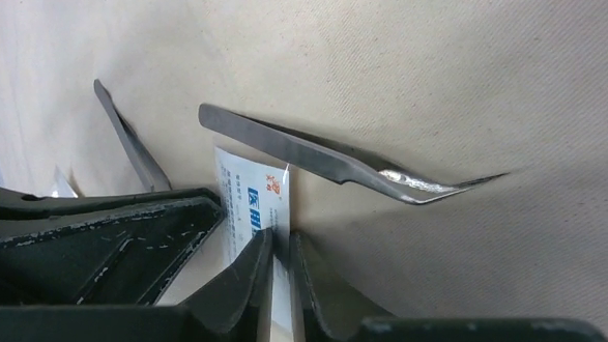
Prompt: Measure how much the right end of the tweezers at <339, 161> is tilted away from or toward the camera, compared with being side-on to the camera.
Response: toward by 38°

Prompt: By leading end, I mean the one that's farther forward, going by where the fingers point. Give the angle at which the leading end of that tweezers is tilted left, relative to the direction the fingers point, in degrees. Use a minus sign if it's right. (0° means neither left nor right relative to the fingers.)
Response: 49

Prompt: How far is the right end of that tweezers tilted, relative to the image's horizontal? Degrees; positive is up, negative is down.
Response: -19

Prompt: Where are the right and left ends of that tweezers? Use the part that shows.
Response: <490, 213> and <197, 114>

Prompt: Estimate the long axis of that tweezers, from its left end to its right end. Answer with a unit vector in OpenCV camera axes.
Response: x=0.75, y=0.28, z=-0.60

